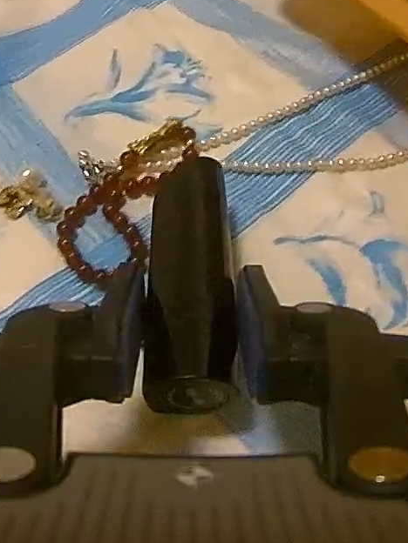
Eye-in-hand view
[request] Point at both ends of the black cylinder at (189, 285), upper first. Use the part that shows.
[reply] (192, 156) and (185, 413)
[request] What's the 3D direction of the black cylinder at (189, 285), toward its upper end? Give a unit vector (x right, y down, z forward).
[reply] [0.00, -0.73, 0.69]
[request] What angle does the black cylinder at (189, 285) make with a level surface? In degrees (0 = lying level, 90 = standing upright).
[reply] 12 degrees
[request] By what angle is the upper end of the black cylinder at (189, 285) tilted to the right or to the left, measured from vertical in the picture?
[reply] 2 degrees to the right
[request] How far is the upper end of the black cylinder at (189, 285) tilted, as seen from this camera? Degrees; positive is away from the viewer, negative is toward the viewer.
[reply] 44
